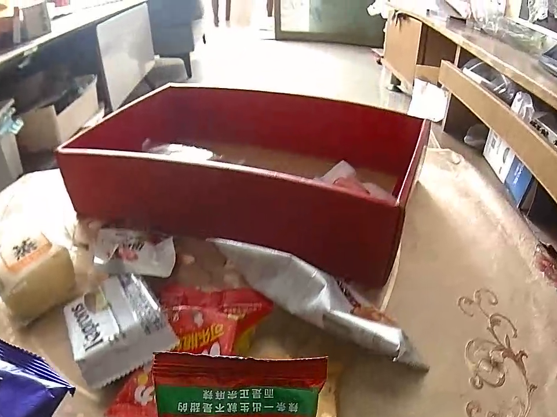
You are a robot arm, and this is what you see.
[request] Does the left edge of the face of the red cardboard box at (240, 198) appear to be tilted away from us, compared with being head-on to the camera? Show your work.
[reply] Normal (right, down, forward): [-0.37, 0.49, -0.79]
Result: yes
